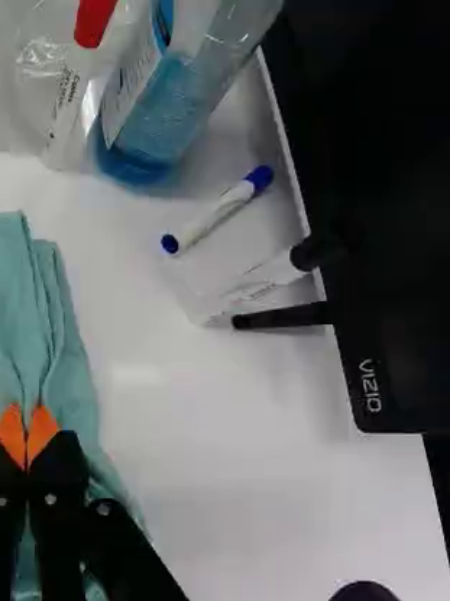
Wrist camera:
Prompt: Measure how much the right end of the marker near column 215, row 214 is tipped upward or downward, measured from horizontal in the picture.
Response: Up by 38°.

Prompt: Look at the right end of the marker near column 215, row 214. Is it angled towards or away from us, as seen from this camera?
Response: Away.

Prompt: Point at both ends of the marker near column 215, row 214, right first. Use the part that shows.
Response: column 272, row 170 and column 166, row 252

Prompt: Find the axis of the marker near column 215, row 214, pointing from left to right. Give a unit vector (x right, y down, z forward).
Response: x=0.55, y=-0.54, z=0.64

